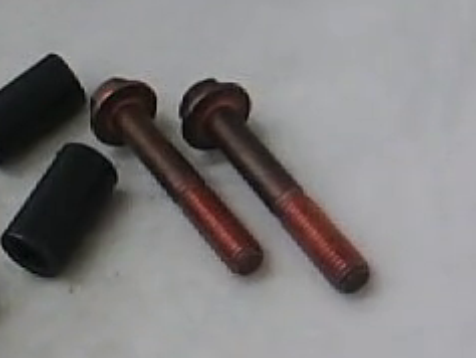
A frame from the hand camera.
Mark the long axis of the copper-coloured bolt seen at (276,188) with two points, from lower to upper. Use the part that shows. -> (361,289) and (192,86)
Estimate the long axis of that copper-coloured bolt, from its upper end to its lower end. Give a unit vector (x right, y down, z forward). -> x=0.48, y=0.59, z=-0.64
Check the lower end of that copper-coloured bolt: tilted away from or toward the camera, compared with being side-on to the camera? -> toward
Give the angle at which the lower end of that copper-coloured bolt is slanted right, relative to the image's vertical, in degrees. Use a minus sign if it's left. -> 40
